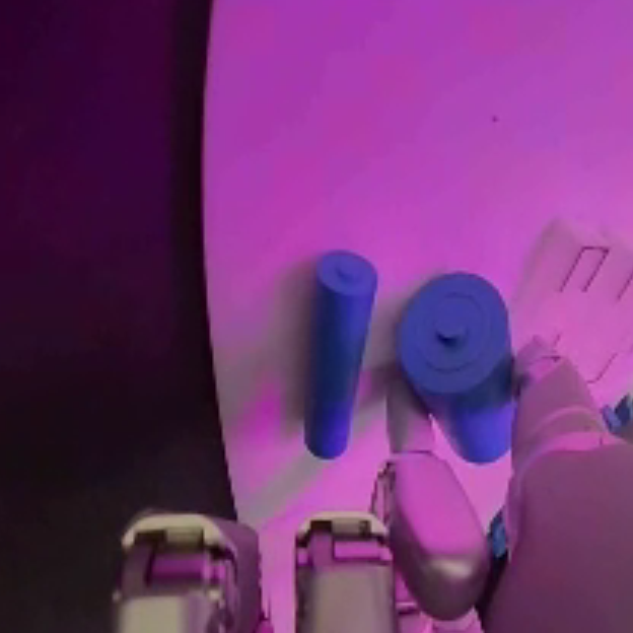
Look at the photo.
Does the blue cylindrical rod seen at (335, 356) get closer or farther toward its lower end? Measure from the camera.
Farther.

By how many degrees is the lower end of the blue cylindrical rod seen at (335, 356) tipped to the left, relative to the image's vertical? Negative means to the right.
8

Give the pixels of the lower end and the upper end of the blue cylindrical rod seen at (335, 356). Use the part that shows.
(323, 458) and (352, 253)

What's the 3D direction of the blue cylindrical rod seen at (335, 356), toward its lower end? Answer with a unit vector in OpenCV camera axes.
x=-0.10, y=0.78, z=0.61

